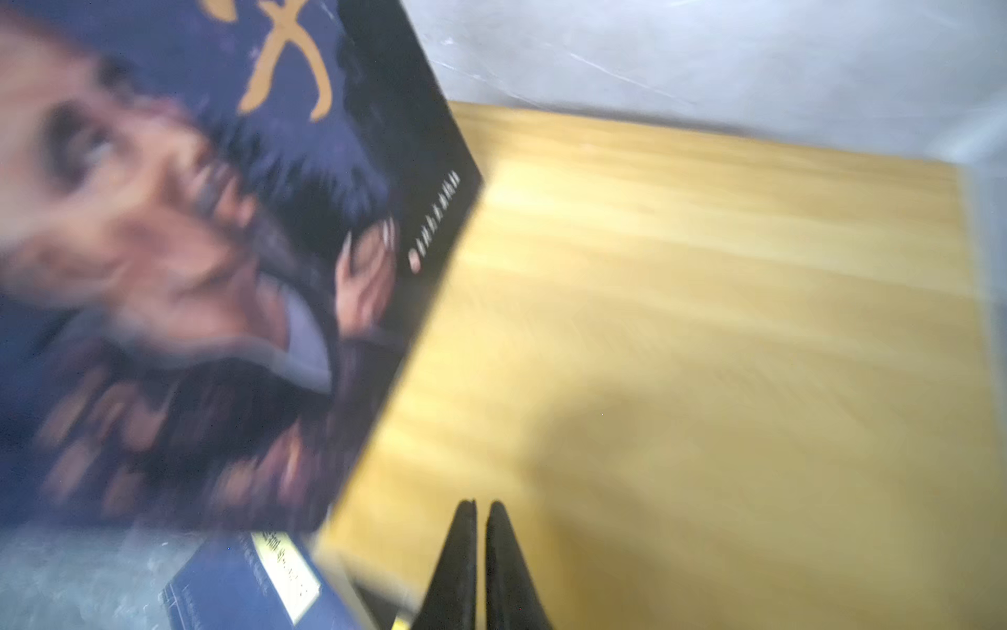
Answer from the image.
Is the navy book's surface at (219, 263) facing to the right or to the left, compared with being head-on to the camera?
right

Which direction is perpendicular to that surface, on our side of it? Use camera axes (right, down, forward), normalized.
[0.85, 0.19, -0.49]

